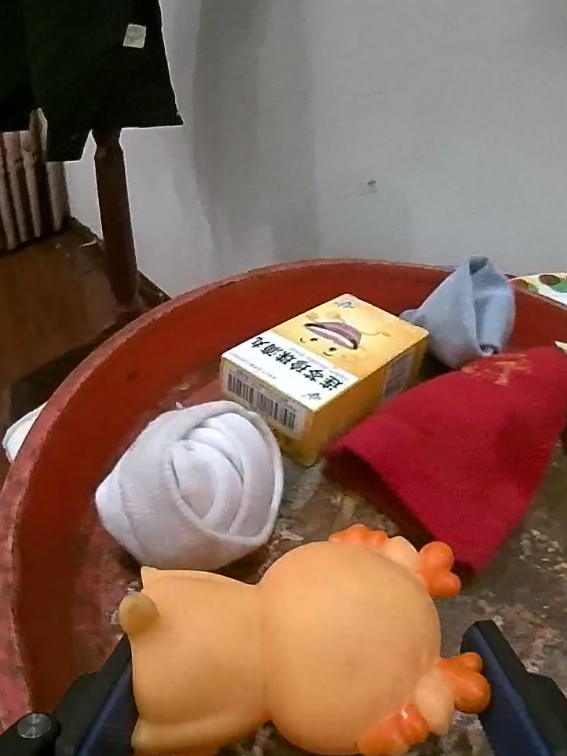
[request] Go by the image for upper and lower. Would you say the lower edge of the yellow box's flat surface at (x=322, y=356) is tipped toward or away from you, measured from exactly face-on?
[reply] toward
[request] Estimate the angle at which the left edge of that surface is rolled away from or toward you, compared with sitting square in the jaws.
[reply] 6° toward
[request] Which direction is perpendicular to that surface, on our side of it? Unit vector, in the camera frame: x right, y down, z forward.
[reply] [0.06, -0.79, -0.61]
